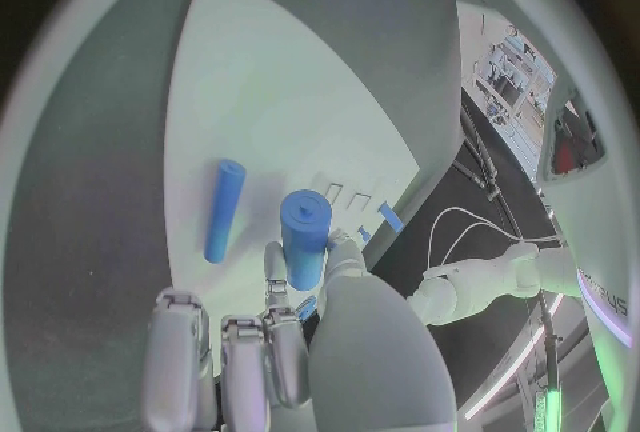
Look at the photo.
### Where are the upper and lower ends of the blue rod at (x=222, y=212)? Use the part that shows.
(x=234, y=162) and (x=212, y=263)

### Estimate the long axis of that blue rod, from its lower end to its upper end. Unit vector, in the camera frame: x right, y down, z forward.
x=0.52, y=-0.79, z=-0.32

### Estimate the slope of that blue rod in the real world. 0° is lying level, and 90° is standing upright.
1°

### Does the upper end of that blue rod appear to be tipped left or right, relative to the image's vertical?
Right

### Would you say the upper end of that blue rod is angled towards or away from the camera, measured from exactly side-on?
Towards the camera

